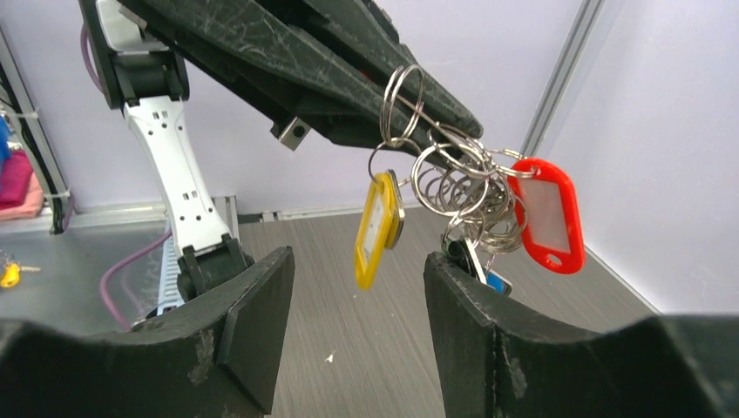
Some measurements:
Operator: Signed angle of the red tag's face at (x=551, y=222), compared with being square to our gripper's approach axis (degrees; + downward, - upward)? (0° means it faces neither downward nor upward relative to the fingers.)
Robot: 7
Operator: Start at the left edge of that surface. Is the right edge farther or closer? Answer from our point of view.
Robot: closer
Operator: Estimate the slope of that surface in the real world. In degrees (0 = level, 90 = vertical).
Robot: 70 degrees
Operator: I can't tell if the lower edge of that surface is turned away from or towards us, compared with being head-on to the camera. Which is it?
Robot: away
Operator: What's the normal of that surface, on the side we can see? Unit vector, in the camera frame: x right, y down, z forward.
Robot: [-0.67, 0.61, -0.42]
